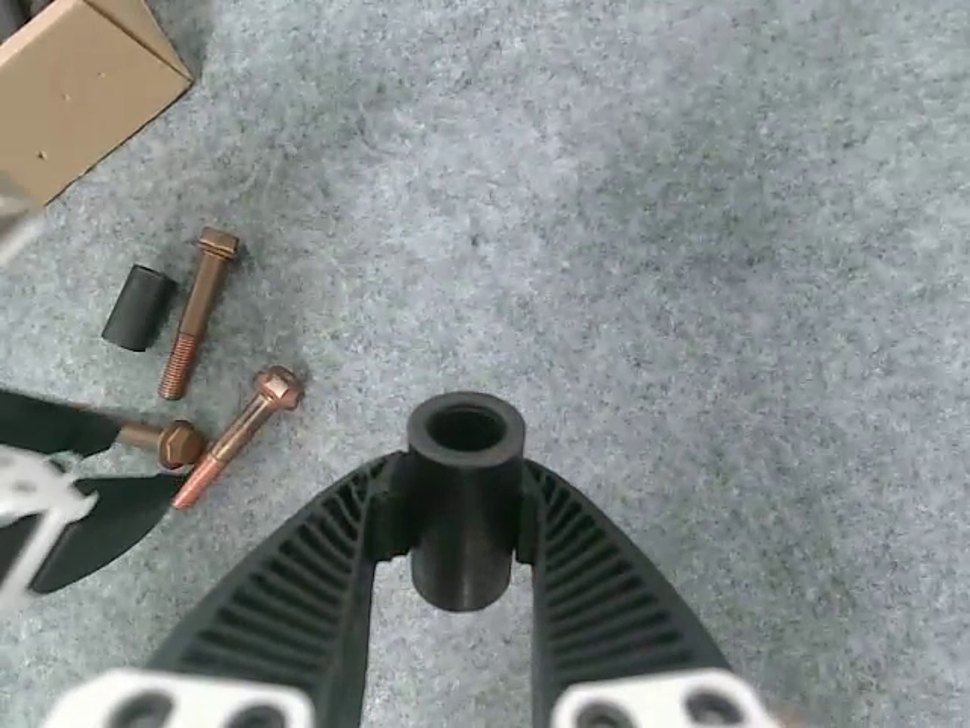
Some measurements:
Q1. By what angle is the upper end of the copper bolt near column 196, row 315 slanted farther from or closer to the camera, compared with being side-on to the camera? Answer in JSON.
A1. {"direction": "closer", "degrees": 8}

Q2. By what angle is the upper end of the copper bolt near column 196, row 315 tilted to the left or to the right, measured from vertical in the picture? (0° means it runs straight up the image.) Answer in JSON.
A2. {"direction": "right", "degrees": 18}

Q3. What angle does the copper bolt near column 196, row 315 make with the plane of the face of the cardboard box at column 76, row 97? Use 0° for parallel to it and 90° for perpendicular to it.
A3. 35 deg

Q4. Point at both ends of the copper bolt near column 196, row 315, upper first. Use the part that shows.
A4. column 224, row 231 and column 168, row 399

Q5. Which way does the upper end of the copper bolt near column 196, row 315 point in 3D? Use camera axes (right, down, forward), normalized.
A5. x=0.34, y=-0.94, z=-0.08

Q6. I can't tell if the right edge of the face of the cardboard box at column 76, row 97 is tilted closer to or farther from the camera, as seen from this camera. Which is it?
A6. farther

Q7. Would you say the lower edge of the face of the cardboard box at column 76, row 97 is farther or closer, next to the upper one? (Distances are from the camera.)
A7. farther

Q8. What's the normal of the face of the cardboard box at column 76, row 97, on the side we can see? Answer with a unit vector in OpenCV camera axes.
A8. x=0.54, y=0.82, z=-0.15

